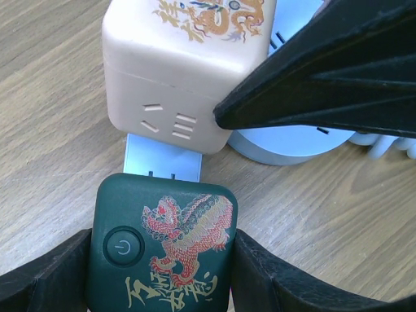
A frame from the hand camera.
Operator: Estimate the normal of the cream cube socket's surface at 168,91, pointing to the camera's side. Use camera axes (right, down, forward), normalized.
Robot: x=-0.17, y=0.78, z=-0.60
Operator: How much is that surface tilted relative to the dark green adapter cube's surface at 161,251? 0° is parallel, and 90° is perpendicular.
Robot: 67°.
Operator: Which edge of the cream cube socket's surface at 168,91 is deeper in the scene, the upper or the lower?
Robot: The lower edge.
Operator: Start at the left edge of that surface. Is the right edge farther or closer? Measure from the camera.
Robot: Closer.
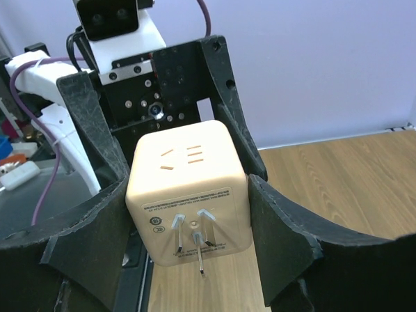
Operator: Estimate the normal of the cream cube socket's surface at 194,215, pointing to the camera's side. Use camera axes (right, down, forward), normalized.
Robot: x=0.11, y=0.46, z=-0.88
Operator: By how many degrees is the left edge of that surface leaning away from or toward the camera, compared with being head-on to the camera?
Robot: Toward the camera by 5°.
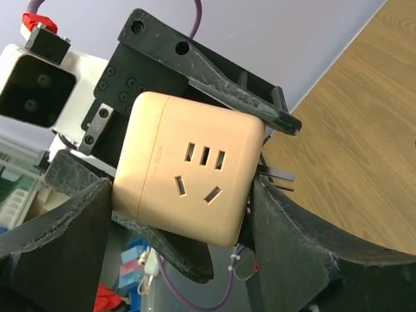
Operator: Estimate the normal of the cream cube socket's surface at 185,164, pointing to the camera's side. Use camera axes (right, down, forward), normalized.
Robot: x=-0.12, y=-0.02, z=-0.99
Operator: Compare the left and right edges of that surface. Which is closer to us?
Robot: The right edge.
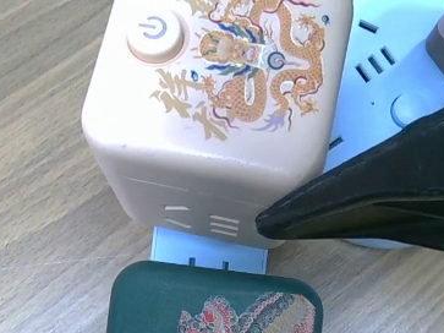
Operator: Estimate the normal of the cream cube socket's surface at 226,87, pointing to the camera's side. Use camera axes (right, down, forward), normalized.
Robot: x=0.06, y=-0.32, z=-0.95
